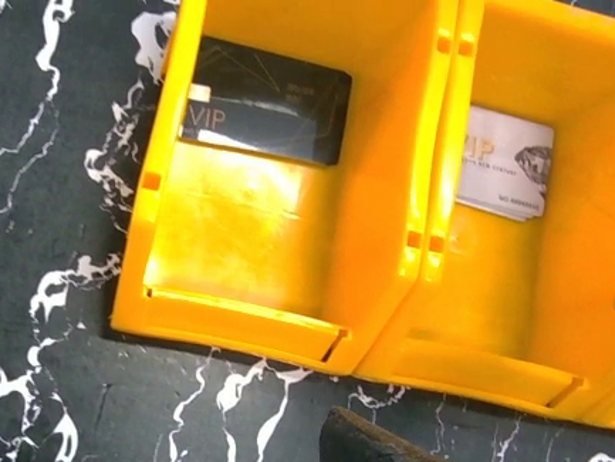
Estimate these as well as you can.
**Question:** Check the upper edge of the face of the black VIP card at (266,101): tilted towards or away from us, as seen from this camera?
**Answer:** Away

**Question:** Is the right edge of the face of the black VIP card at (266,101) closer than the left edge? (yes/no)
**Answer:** No

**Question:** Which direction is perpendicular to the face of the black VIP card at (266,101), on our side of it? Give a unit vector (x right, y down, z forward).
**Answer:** [0.34, -0.23, -0.91]

